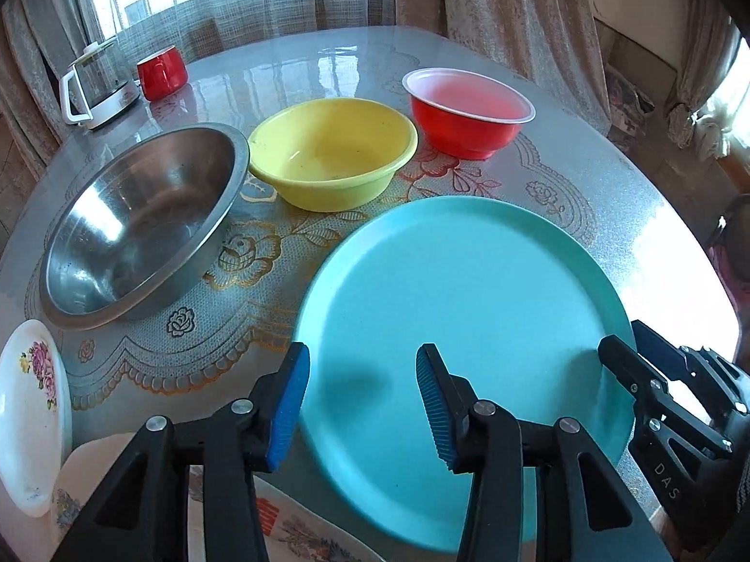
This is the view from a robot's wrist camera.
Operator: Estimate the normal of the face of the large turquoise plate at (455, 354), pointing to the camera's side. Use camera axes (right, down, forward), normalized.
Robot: [0.05, -0.51, -0.86]
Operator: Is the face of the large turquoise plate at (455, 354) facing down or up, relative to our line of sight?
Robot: Up
